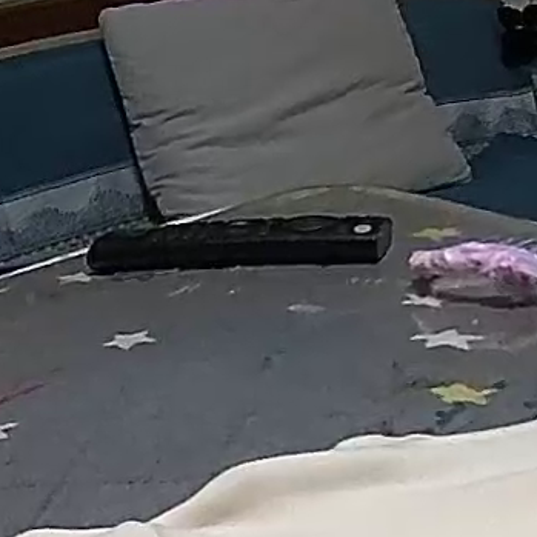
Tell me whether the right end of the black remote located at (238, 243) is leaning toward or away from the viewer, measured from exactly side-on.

Toward.

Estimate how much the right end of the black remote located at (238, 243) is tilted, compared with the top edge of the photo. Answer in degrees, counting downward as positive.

-3

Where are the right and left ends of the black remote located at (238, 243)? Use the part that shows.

(391, 239) and (86, 255)

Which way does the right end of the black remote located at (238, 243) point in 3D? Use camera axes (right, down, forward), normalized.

[0.95, -0.02, -0.31]

